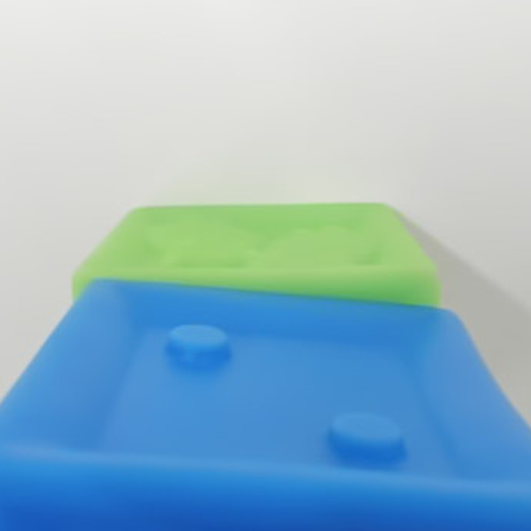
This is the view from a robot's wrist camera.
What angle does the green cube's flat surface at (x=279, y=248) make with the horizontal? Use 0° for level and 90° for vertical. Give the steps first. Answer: Normal (right, down, forward): (0.00, -0.96, -0.27)
Up: (0.00, 0.26, -0.97)
Result: 89 deg
